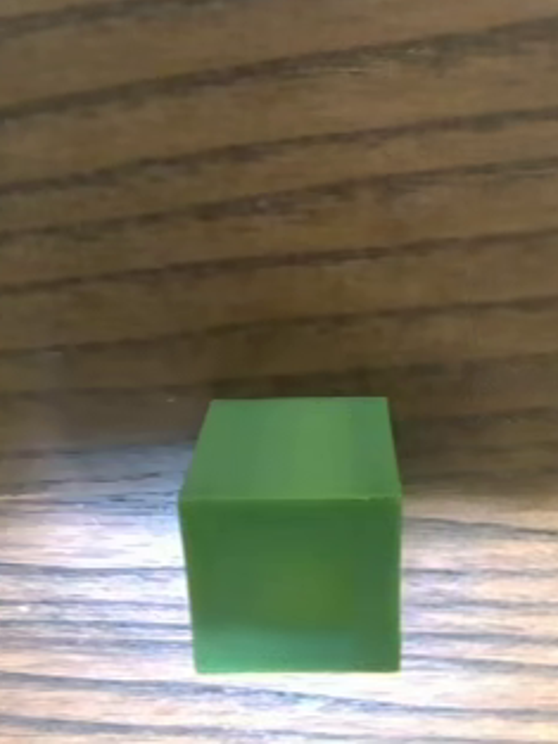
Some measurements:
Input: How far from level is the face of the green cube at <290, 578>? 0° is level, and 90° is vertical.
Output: 1°
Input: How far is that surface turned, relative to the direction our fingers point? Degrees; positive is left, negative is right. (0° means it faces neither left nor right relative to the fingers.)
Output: 0
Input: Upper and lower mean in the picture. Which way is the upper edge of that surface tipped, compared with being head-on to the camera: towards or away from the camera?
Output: towards
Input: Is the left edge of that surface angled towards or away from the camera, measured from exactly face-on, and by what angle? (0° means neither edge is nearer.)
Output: 3° away
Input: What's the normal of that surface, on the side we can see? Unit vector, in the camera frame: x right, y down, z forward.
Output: [-0.05, 0.36, -0.93]
